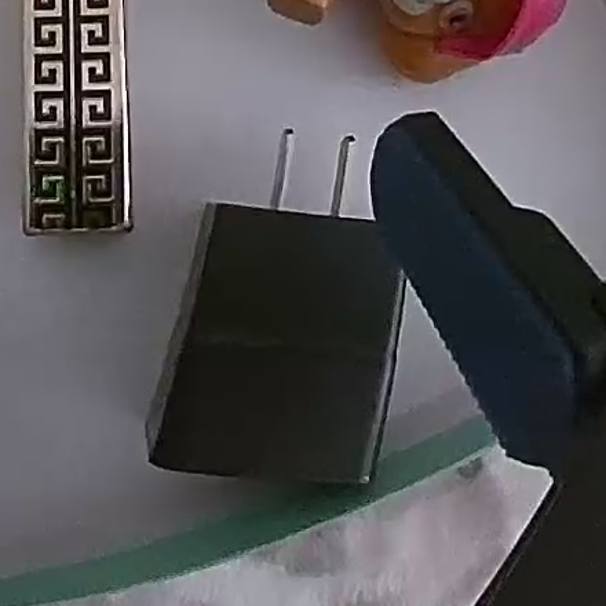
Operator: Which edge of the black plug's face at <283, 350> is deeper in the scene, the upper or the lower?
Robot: The lower edge
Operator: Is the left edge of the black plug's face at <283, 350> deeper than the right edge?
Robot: No
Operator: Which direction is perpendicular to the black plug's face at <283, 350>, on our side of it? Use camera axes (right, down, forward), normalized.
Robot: (0.18, 0.09, -0.98)
